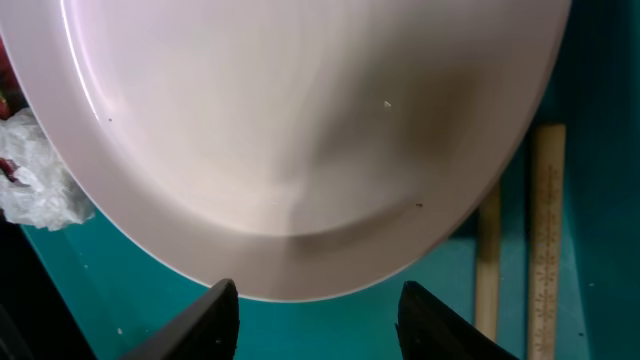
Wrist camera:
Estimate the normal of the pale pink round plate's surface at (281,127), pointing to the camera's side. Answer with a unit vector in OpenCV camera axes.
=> x=-0.36, y=0.34, z=-0.87
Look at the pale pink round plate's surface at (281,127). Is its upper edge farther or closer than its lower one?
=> Closer.
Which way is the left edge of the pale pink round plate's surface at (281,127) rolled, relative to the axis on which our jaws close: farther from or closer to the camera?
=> Farther from the camera.
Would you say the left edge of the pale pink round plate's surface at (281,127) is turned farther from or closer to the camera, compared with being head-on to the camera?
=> Farther from the camera.
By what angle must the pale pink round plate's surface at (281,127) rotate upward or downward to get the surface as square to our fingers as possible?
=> Turn it 3 degrees downward.
